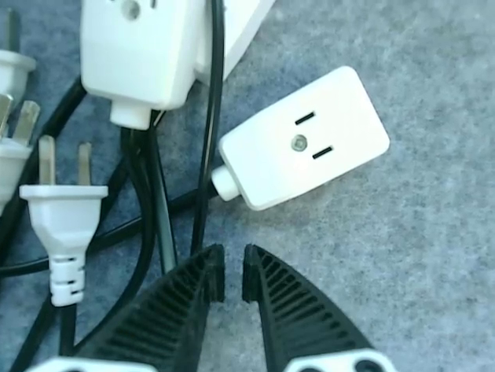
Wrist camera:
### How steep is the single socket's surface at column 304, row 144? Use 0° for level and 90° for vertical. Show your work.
Normal (right, down, forward): [-0.10, 0.04, -0.99]
Up: [0.01, -0.04, -1.00]
Result: 8°

